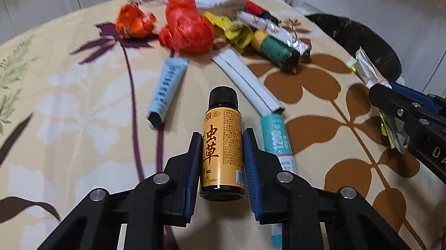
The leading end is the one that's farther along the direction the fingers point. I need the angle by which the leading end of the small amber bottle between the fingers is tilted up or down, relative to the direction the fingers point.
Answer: 28 degrees up
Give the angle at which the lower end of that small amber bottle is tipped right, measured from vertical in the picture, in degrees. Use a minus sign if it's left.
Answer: -1
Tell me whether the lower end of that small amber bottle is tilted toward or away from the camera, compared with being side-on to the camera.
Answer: toward the camera
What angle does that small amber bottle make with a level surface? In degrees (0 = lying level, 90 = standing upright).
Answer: 0 degrees
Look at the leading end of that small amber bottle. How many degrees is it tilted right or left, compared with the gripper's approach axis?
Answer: 1 degree right
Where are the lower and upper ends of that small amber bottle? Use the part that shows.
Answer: [221, 200] and [222, 86]
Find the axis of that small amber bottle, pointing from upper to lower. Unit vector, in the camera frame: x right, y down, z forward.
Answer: (-0.01, 0.81, -0.58)
